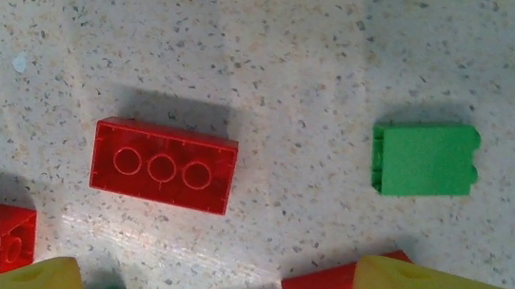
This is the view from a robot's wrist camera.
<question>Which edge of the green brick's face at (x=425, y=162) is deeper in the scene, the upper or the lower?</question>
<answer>Lower.</answer>
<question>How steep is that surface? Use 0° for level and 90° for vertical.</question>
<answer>0°.</answer>
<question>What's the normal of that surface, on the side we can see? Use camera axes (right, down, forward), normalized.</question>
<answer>(0.03, 0.19, -0.98)</answer>
